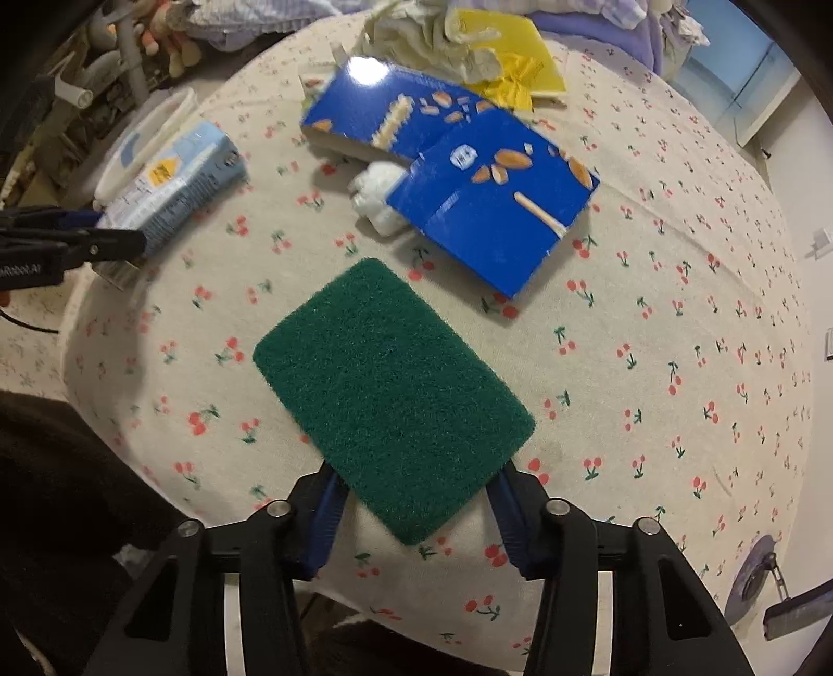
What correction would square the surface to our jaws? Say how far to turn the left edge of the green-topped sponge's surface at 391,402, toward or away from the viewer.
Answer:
Turn it away from the viewer by 1°.
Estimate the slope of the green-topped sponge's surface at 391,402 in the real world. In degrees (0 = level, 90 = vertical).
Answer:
1°.
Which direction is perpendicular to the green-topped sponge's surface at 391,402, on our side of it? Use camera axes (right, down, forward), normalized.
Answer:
x=0.01, y=-0.29, z=-0.96
